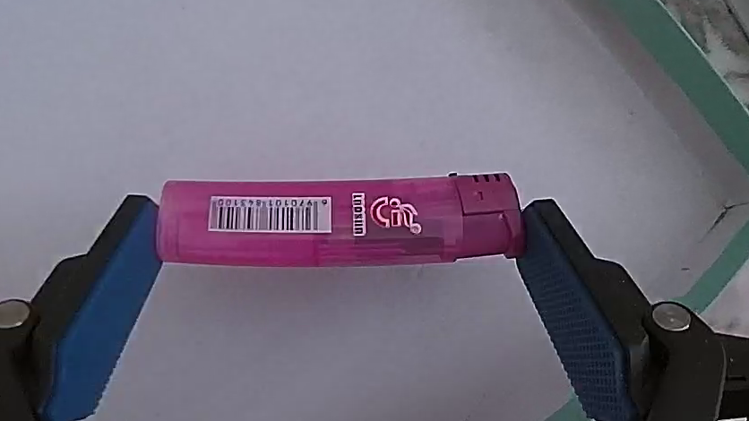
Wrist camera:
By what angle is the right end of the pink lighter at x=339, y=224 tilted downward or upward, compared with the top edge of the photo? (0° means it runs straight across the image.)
1° up
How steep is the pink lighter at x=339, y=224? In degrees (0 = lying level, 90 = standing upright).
5°
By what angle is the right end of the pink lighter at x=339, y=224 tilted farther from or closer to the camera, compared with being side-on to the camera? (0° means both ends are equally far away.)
0°
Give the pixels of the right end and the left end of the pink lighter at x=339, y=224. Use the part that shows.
x=523, y=213 and x=154, y=222
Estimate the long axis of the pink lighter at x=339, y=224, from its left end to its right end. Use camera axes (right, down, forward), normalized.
x=1.00, y=-0.03, z=0.07
